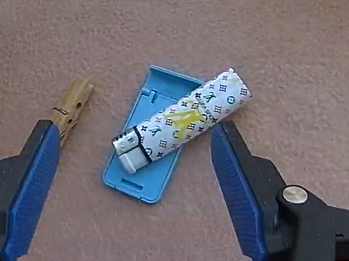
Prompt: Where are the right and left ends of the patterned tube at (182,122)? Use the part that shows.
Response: (243,81) and (119,160)

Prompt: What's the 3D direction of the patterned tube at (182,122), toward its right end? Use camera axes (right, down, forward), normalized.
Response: (0.85, -0.53, 0.03)

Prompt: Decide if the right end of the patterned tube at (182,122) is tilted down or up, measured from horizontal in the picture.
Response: up

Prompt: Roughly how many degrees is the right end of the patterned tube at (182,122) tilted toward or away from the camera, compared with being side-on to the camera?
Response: 4° away from the camera

